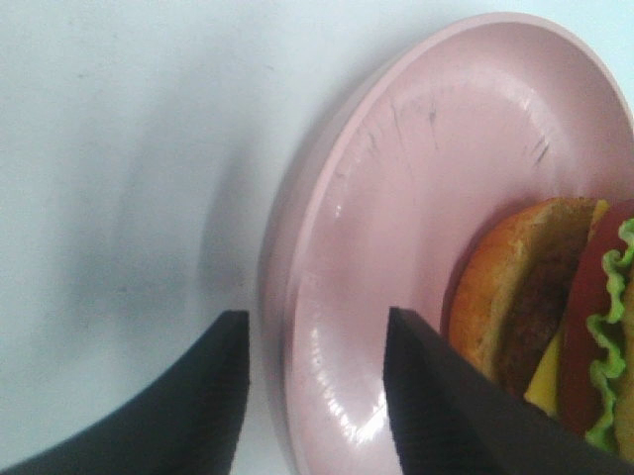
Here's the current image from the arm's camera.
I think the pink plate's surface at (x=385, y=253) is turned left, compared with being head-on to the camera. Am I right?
No.

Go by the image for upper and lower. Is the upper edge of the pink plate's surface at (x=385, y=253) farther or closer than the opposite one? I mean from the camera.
Closer.

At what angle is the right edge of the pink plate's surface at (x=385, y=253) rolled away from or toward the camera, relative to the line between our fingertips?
35 degrees away from the camera.

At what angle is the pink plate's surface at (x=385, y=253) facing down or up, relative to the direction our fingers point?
16 degrees up.

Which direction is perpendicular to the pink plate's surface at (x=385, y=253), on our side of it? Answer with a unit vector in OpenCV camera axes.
x=0.60, y=0.11, z=-0.79

